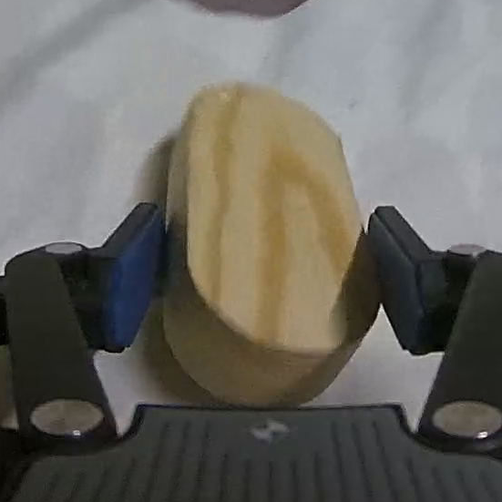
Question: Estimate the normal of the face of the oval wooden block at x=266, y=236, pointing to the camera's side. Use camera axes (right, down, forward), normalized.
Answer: x=0.18, y=-0.55, z=-0.82

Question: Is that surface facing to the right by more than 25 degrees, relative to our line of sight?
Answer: no

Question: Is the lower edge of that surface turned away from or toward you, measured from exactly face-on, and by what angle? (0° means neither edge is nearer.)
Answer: 35 degrees toward

